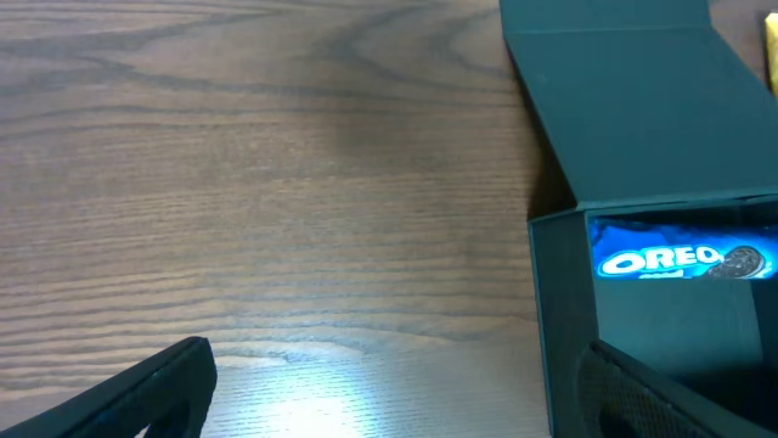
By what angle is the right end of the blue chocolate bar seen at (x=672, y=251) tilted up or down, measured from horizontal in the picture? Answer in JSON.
{"direction": "down", "degrees": 1}
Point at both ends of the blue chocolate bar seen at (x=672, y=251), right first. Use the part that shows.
(x=777, y=253) and (x=589, y=250)
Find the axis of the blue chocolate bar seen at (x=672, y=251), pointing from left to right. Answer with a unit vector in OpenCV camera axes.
(1.00, 0.02, 0.03)
